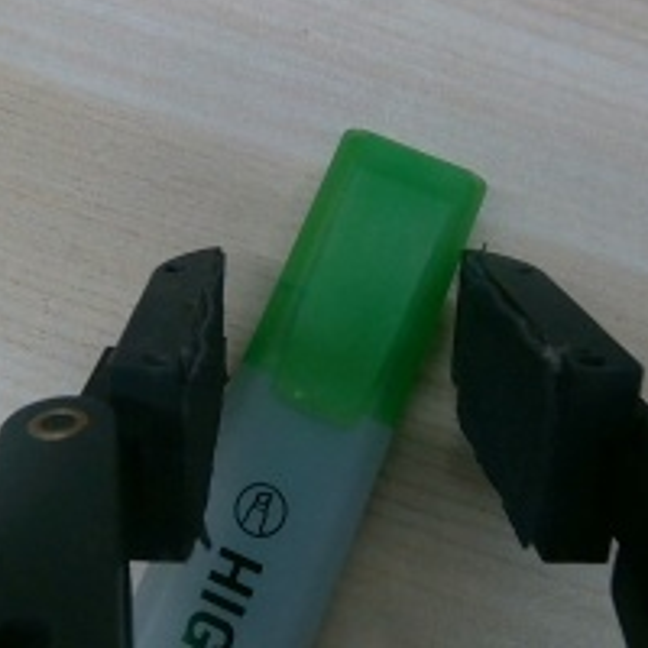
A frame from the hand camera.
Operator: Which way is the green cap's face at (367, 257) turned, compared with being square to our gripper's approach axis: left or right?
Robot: left
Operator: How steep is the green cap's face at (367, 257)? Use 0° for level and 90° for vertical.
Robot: 11 degrees
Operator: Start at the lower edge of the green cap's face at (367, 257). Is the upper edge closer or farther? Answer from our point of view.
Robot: farther
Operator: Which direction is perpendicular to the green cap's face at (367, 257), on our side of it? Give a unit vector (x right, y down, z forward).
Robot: (-0.11, -0.25, -0.96)
